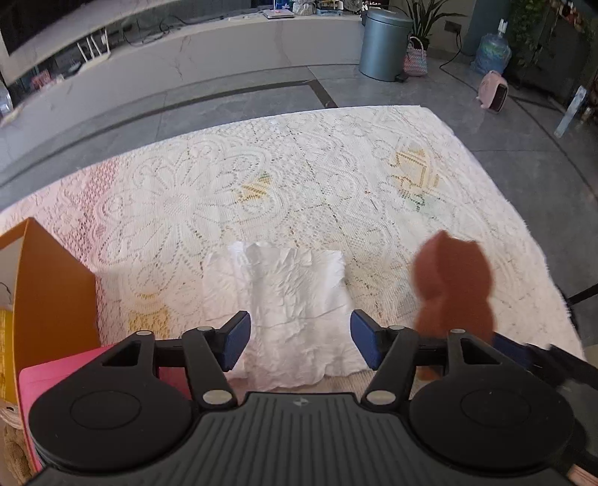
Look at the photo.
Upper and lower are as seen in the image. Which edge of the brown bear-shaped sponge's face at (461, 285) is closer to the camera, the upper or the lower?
lower
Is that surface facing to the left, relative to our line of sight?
nope
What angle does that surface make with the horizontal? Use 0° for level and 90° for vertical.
9°
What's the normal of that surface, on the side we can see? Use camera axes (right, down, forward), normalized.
(0.14, -0.43, -0.89)
